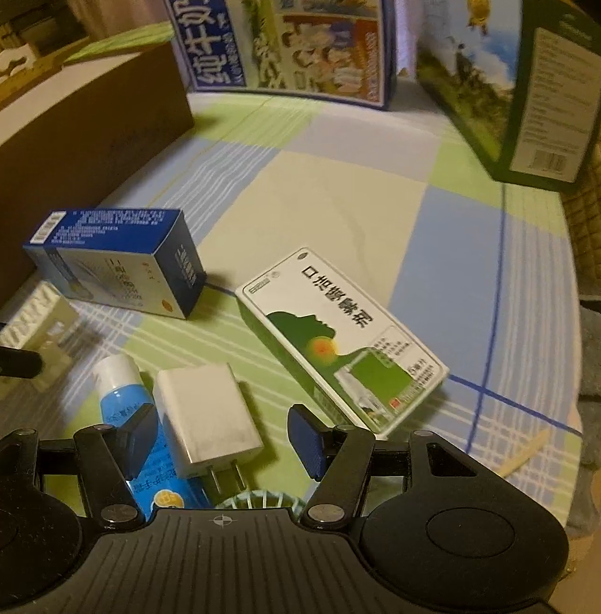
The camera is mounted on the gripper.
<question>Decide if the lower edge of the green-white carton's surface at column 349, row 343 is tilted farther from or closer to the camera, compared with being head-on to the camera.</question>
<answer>Closer</answer>
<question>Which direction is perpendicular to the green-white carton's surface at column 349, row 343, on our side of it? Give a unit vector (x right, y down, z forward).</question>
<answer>x=-0.04, y=-0.55, z=-0.84</answer>
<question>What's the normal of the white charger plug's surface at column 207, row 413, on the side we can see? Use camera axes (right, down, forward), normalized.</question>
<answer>x=0.33, y=-0.67, z=-0.67</answer>
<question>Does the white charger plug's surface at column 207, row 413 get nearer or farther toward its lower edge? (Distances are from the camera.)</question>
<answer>Nearer</answer>
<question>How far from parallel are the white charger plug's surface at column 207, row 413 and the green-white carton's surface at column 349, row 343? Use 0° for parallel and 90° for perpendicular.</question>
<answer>25°</answer>
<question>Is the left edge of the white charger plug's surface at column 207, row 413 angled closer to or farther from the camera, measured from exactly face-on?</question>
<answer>Closer</answer>
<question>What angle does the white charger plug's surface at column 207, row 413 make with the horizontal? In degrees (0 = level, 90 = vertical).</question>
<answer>24°</answer>
